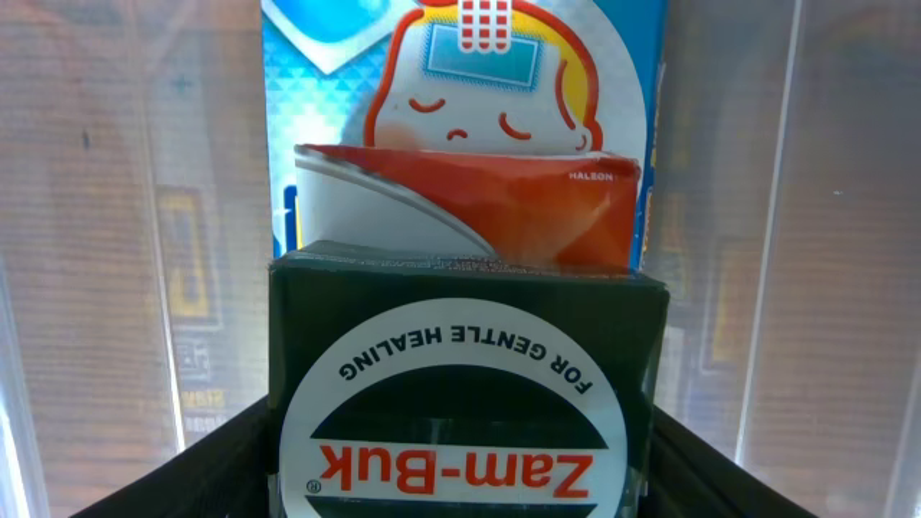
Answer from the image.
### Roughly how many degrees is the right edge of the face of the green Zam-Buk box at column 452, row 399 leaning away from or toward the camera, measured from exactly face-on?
away by 1 degree

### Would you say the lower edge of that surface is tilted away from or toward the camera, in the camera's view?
away

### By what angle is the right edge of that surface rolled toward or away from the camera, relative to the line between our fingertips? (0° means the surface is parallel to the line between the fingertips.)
away by 1 degree

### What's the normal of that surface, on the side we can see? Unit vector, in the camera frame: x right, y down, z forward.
(0.03, 0.10, -0.99)

